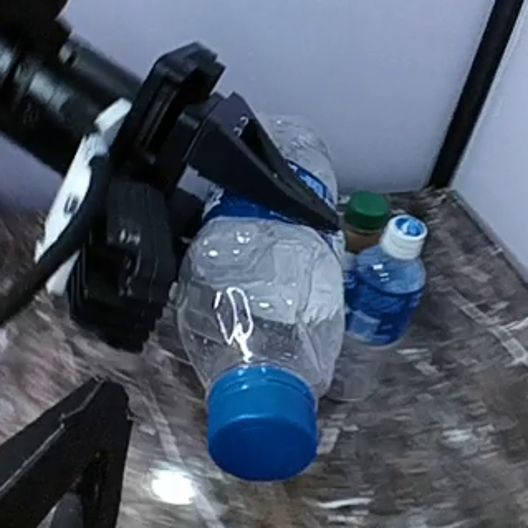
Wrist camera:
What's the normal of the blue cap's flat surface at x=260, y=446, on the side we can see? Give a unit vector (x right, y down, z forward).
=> [0.00, 0.45, -0.89]
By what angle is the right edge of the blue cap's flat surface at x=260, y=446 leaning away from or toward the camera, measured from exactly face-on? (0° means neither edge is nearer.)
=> 1 degree away
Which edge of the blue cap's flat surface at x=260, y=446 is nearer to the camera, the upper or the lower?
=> upper
